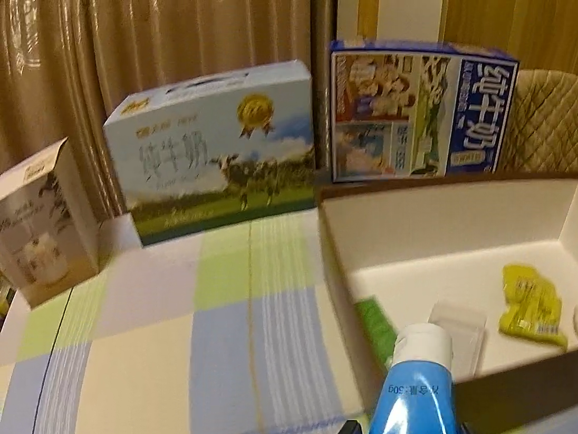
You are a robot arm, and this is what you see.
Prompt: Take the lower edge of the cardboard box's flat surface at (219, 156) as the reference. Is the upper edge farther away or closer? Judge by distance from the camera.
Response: Closer

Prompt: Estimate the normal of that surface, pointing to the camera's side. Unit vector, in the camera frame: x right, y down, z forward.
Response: (0.12, 0.52, -0.85)

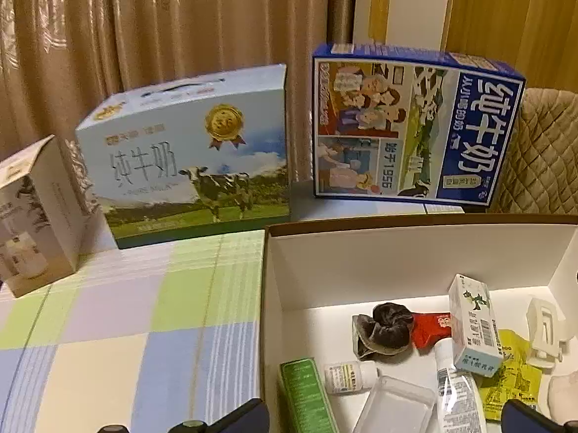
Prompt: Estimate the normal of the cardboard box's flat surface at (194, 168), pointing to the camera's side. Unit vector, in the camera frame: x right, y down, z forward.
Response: (0.02, 0.57, -0.82)

